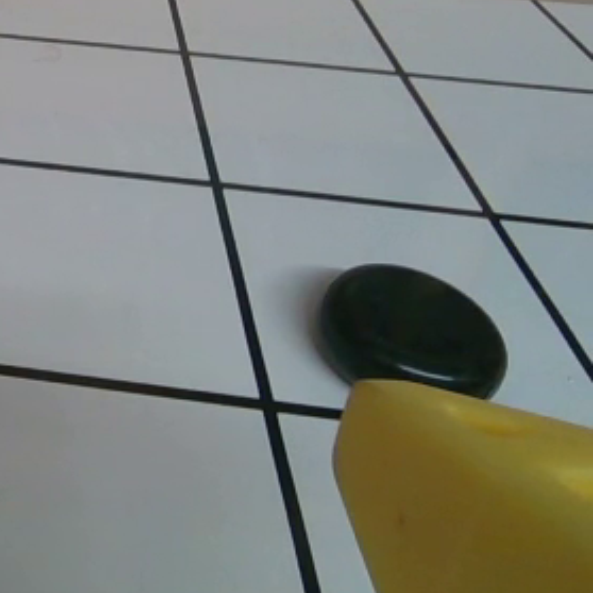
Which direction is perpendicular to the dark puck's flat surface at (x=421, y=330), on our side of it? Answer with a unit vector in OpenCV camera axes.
(0.32, -0.66, -0.68)
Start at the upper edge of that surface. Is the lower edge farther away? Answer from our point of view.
no
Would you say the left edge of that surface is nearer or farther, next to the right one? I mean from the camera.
nearer
